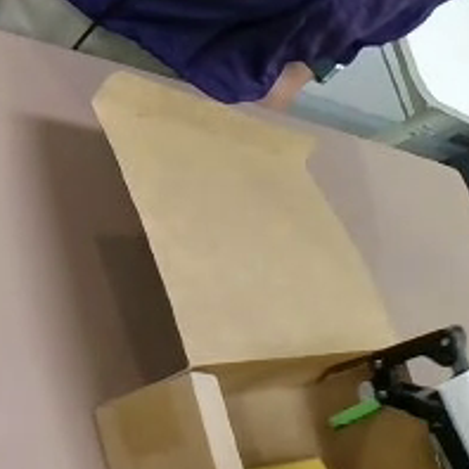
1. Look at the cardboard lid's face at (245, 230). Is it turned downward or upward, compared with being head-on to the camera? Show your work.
Normal (right, down, forward): [0.69, -0.51, -0.51]
Result: Up.
